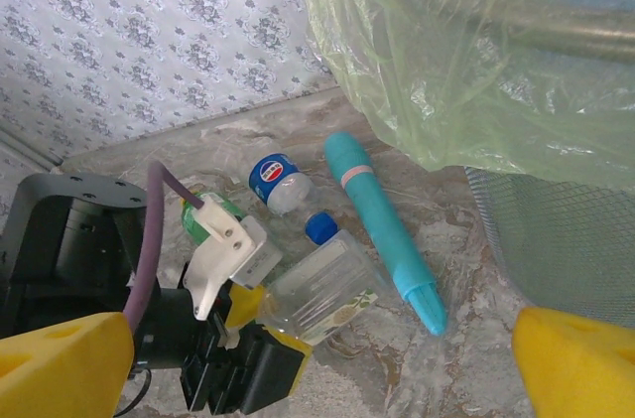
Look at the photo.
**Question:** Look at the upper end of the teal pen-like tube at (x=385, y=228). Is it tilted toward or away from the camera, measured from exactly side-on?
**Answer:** Away from the camera.

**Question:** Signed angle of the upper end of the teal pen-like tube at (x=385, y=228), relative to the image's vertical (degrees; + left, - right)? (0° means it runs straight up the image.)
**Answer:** 29

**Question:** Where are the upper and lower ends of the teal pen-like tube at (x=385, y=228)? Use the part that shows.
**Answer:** (x=333, y=134) and (x=443, y=332)

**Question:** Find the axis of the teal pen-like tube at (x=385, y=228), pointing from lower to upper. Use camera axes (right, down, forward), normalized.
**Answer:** [-0.33, -0.75, 0.57]

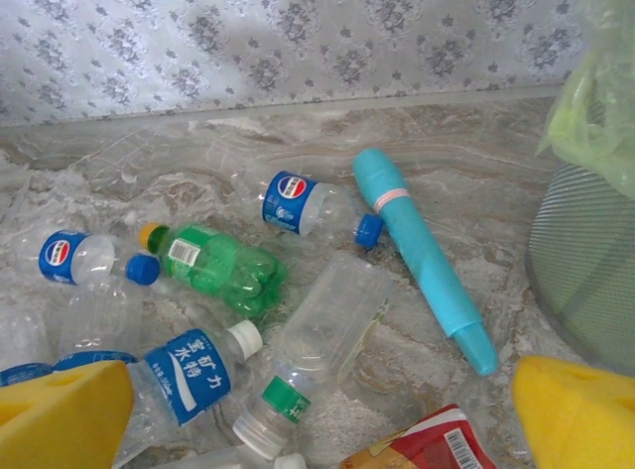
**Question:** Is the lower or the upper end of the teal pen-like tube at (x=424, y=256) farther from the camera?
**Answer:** The upper end.

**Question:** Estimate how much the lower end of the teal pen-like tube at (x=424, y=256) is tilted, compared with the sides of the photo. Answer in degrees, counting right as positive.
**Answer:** 30

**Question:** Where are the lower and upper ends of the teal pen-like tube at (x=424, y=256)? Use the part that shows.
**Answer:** (x=491, y=372) and (x=363, y=151)

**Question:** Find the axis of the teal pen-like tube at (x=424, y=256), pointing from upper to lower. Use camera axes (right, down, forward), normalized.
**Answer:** [0.34, 0.80, -0.49]

